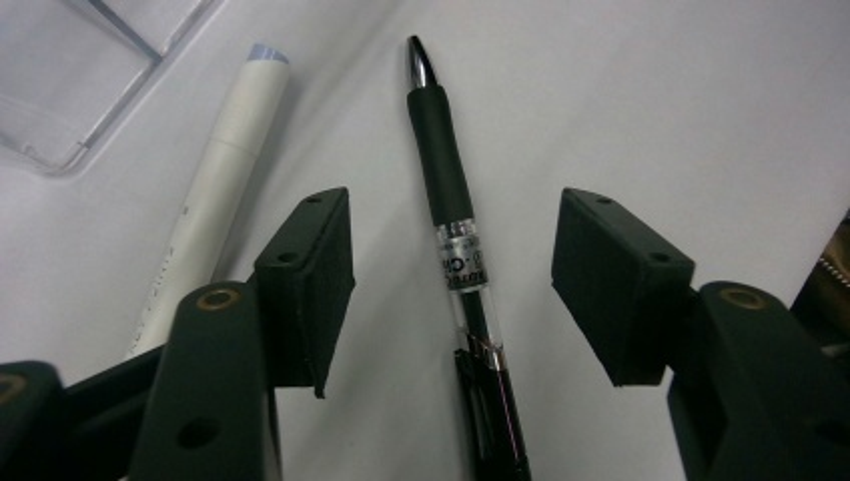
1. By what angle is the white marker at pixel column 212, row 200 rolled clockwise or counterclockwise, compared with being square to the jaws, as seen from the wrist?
22 deg clockwise
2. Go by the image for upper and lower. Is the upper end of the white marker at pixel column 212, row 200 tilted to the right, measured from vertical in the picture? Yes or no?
Yes
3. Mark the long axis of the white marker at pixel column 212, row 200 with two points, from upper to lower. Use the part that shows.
column 275, row 50 and column 146, row 359
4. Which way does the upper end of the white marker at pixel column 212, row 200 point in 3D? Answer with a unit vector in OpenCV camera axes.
[0.36, -0.93, 0.06]
